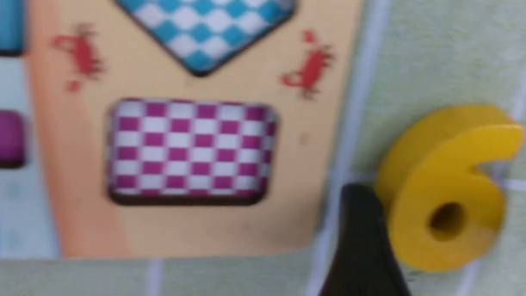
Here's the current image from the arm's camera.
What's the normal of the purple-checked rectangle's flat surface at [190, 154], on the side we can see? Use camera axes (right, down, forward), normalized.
[0.14, 0.45, -0.88]
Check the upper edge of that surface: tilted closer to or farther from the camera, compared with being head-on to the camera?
Closer.
